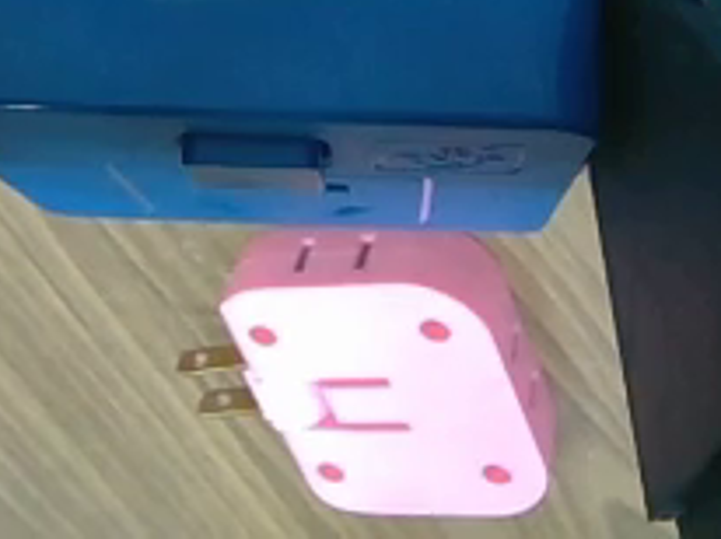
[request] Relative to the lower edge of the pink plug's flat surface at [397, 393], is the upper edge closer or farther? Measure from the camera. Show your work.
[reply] Normal (right, down, forward): (-0.22, 0.73, -0.64)
Result: Closer.
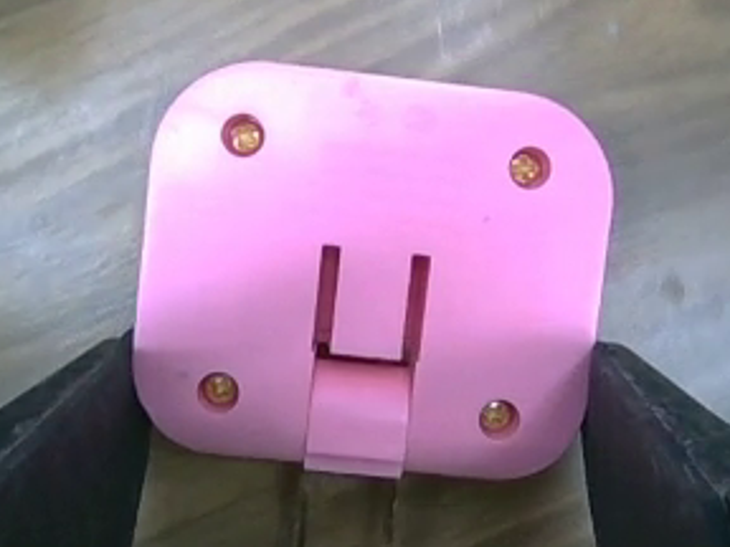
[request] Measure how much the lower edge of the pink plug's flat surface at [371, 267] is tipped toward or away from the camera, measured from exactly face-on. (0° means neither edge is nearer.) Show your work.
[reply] Normal (right, down, forward): (0.01, 0.12, -0.99)
Result: Away by 6 deg.
